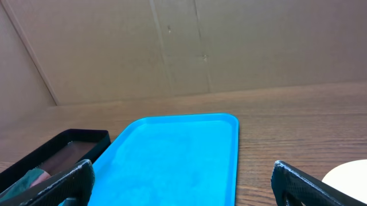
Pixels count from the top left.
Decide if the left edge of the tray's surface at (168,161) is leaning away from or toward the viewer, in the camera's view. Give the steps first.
Normal (right, down, forward): x=-0.23, y=-0.88, z=-0.42
Result: away from the viewer
